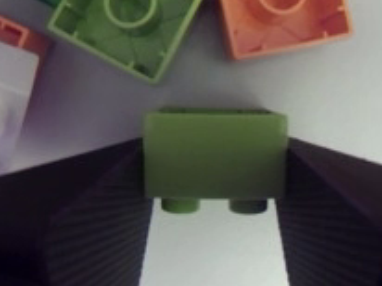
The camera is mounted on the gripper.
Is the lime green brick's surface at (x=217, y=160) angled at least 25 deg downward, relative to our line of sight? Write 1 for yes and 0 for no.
0
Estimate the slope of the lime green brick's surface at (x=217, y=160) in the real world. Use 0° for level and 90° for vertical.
6 deg.
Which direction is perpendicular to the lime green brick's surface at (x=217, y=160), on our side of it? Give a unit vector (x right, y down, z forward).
[-0.01, 0.22, -0.98]
